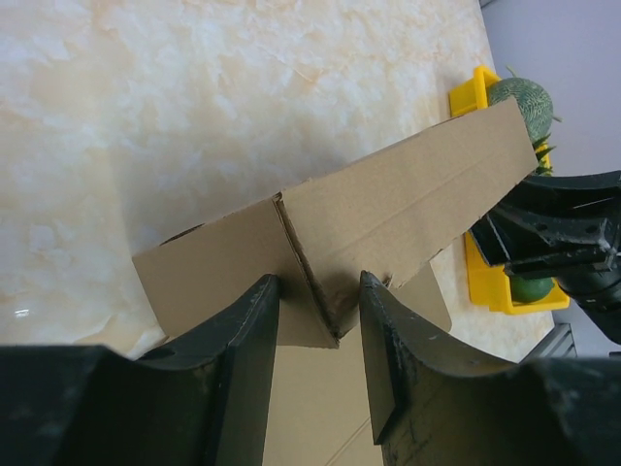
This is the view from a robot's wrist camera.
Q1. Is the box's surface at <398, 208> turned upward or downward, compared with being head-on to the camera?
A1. up

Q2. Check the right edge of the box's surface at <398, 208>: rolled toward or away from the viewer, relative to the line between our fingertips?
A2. away

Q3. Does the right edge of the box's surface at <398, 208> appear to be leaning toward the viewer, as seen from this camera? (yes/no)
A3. no

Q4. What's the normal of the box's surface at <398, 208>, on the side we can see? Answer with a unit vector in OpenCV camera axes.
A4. x=0.62, y=-0.21, z=-0.76

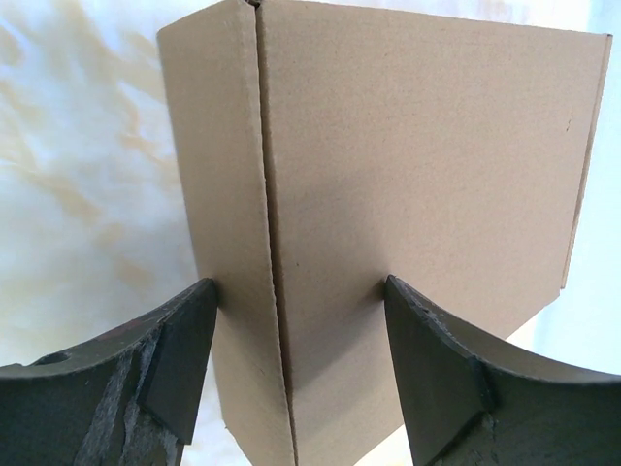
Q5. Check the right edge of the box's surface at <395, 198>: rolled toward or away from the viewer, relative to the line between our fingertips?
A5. away

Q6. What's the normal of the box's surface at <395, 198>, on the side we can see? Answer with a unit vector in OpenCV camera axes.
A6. x=0.62, y=0.24, z=-0.75

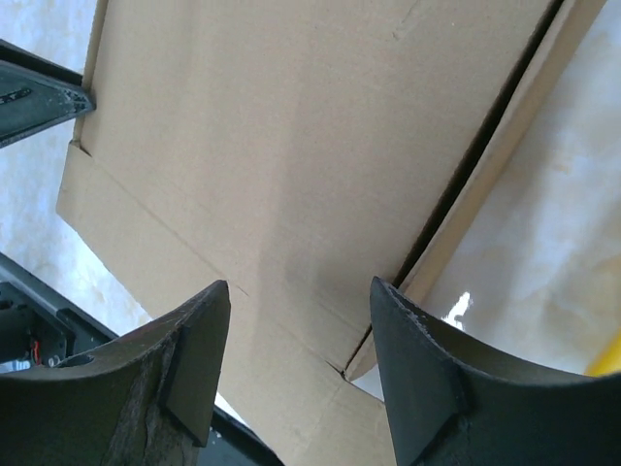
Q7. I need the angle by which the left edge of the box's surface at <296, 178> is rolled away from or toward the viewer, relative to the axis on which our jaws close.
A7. away by 35 degrees

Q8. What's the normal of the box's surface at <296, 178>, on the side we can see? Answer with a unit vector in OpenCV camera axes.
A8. x=-0.57, y=0.07, z=-0.82

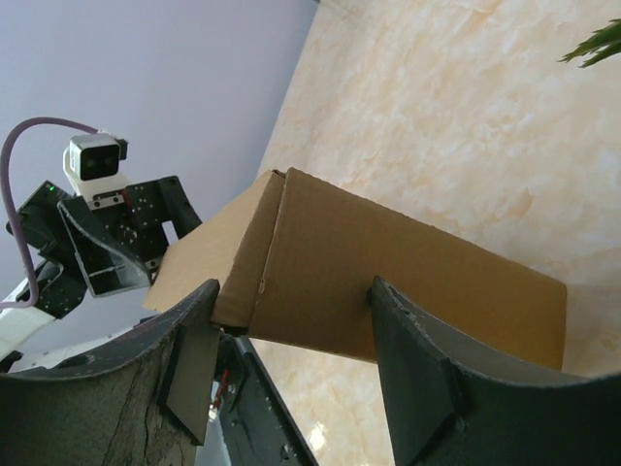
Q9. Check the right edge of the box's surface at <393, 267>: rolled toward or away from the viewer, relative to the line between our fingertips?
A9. away

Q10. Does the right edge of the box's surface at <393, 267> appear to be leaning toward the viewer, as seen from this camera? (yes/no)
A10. no

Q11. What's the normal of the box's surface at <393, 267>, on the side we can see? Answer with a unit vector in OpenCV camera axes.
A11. x=0.45, y=-0.13, z=-0.88

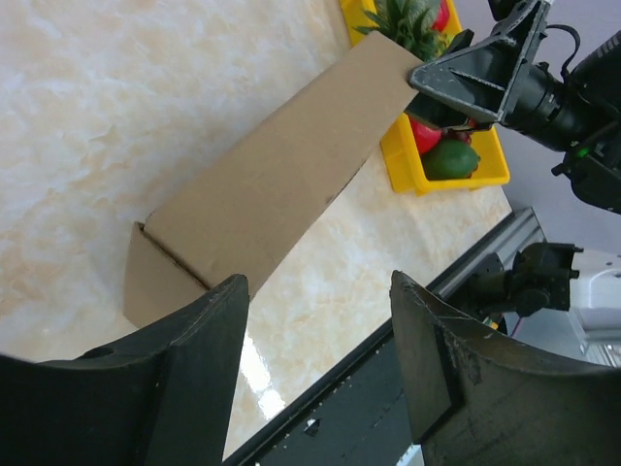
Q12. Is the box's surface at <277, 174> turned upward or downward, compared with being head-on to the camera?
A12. up

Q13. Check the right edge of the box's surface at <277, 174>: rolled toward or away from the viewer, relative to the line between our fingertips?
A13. away

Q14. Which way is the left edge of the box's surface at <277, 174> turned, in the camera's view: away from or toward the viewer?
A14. toward

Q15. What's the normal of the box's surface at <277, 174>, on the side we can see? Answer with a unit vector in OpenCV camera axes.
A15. x=0.32, y=-0.42, z=-0.85

